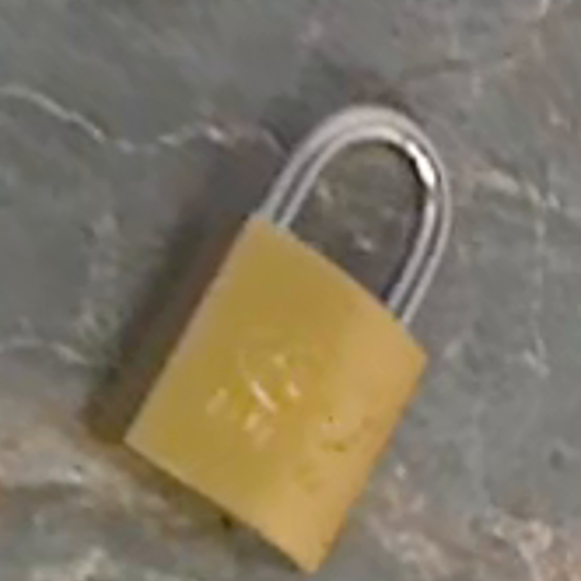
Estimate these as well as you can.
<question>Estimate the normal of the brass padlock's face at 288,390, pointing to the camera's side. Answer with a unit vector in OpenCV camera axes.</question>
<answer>(0.45, 0.06, -0.89)</answer>
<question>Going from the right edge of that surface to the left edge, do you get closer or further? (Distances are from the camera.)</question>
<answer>Closer.</answer>
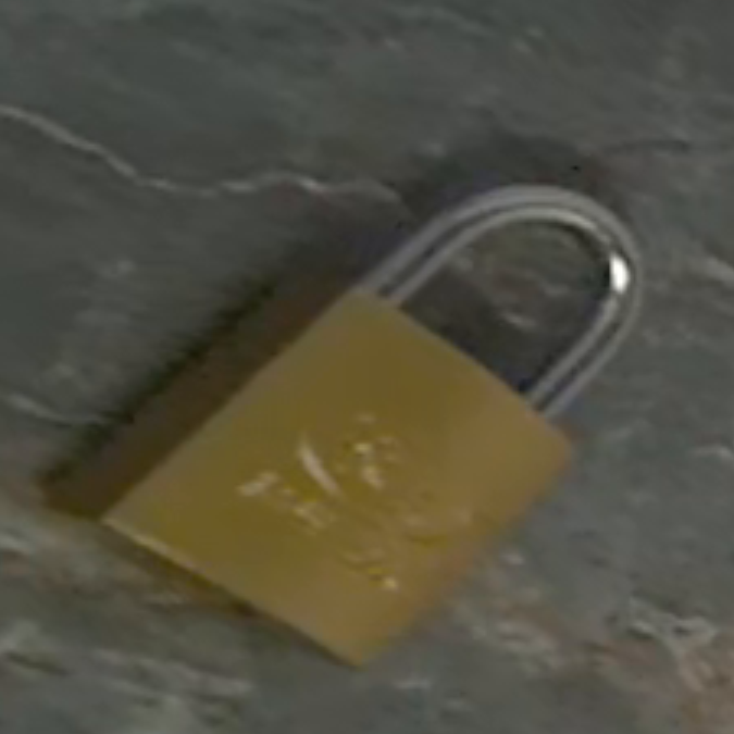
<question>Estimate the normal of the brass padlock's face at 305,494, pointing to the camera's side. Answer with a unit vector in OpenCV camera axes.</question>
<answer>(0.46, 0.16, -0.87)</answer>
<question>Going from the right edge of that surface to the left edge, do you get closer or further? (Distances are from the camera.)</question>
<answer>Closer.</answer>
